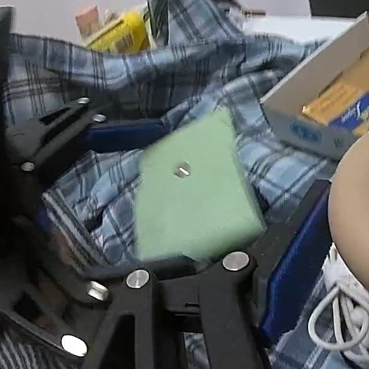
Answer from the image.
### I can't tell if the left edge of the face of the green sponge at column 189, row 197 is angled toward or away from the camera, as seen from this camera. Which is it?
Away.

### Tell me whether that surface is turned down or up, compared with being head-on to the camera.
Up.

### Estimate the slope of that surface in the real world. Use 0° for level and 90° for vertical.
6 degrees.

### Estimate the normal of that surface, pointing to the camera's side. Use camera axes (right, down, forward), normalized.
x=-0.53, y=-0.61, z=-0.59

